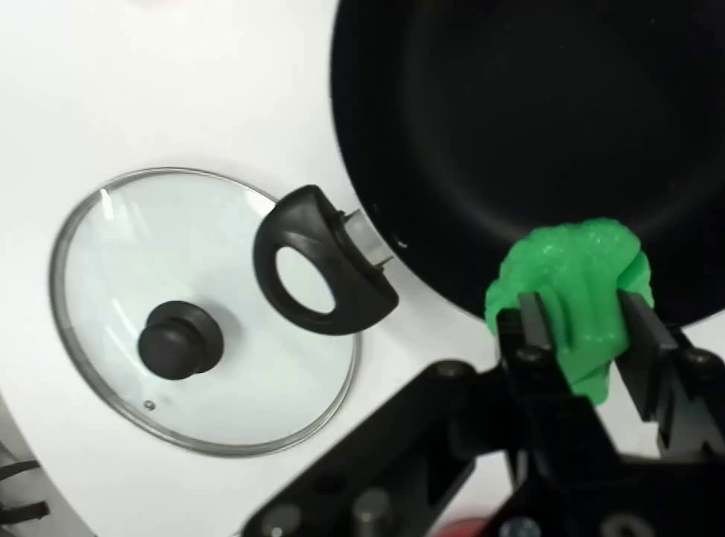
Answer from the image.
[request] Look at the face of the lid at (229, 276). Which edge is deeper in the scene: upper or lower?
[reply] Lower
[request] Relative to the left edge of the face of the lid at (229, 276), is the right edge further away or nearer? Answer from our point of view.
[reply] Nearer
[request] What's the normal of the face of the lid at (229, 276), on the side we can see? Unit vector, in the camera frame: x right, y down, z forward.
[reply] (-0.29, 0.34, -0.90)
